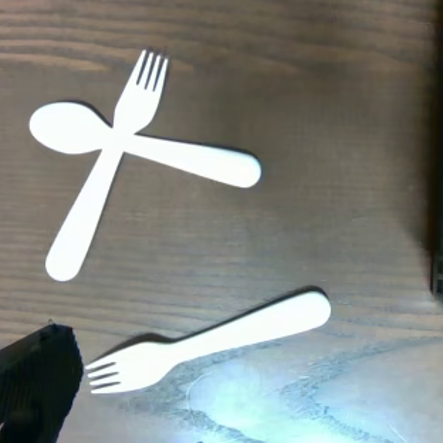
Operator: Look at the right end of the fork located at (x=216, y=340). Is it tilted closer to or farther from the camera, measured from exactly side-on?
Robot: closer
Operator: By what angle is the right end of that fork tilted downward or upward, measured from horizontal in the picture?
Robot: up by 18 deg
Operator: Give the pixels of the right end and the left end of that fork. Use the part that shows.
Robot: (x=329, y=302) and (x=89, y=382)
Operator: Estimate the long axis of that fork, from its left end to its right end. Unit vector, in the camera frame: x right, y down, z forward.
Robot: x=0.95, y=-0.30, z=-0.10
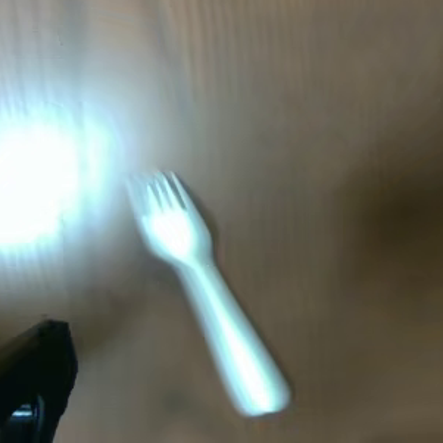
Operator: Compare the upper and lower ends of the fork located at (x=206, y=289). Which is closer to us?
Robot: upper
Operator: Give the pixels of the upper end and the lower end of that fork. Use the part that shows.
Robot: (x=147, y=171) and (x=270, y=416)
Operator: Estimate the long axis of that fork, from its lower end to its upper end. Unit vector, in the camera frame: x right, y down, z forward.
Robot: x=-0.43, y=-0.88, z=-0.18
